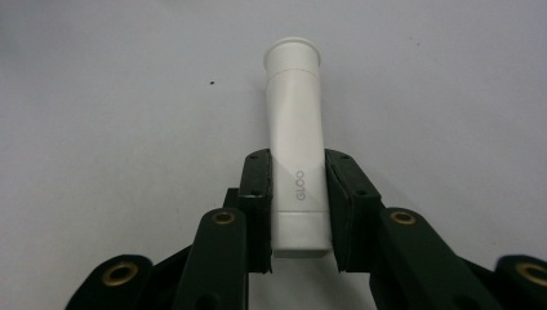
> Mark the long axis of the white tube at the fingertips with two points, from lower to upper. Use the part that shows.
(304, 256) and (288, 38)
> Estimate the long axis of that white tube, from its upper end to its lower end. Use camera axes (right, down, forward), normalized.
[0.04, 0.93, -0.37]
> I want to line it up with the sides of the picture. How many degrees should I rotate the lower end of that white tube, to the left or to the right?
turn it 4° left
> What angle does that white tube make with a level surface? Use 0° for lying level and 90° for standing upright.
7°
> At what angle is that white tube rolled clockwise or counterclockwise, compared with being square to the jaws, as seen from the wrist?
3° CCW
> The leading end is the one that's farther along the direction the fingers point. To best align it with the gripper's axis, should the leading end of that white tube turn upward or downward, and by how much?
turn it 50° down
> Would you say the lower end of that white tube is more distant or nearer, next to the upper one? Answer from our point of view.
nearer
